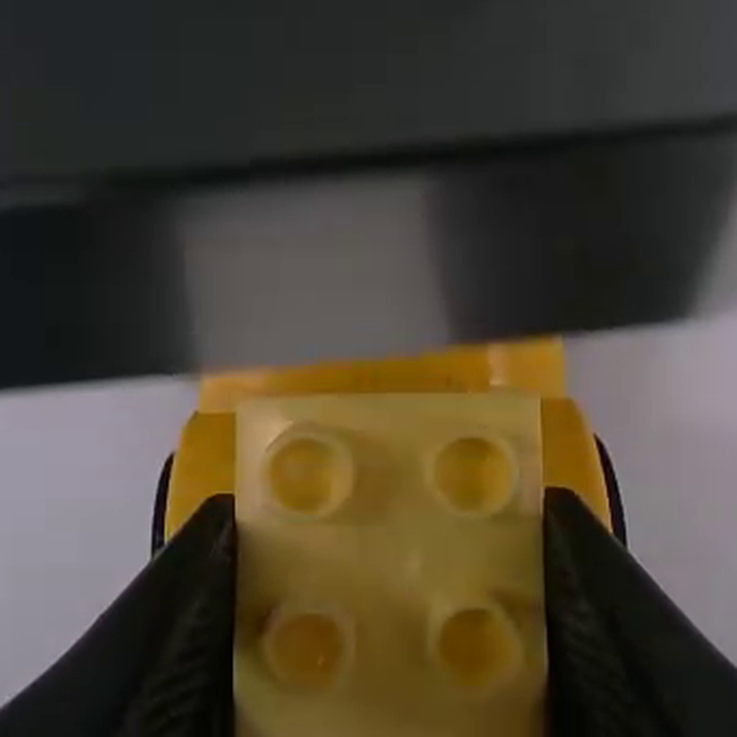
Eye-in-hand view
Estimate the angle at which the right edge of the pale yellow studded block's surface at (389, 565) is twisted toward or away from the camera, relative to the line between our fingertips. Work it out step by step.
Normal (right, down, forward): [0.00, -0.07, -1.00]
Line between the fingertips: [1.00, -0.01, -0.04]
Result: away by 2°
